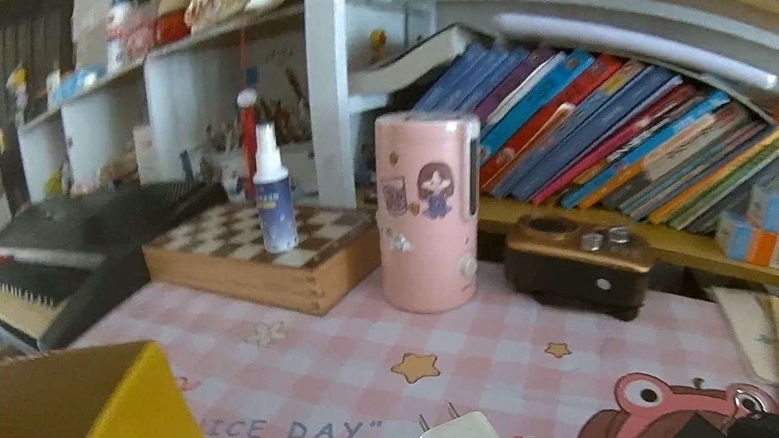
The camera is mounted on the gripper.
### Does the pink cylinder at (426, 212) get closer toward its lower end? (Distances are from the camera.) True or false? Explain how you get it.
Ends: lower (426, 313); upper (428, 112)
Axis, upper to lower (right, down, forward): x=0.03, y=0.95, z=0.32
Result: False.

